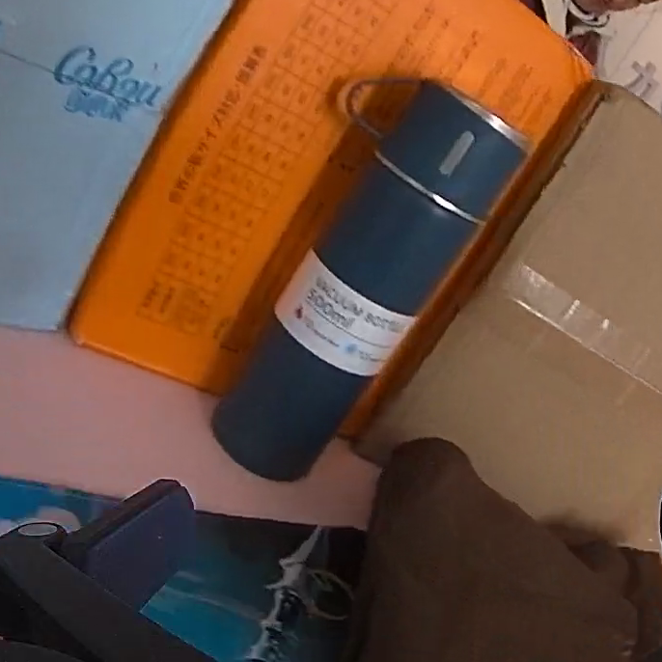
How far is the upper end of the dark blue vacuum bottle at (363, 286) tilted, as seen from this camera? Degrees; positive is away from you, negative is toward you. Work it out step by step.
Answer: Ends: upper (487, 109); lower (242, 466)
Axis, lower to upper (right, down, forward): (0.53, -0.78, -0.35)
Result: -17
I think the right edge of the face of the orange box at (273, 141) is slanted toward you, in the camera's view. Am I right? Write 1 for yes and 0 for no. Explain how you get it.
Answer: Normal (right, down, forward): (0.28, 0.49, -0.82)
Result: 0
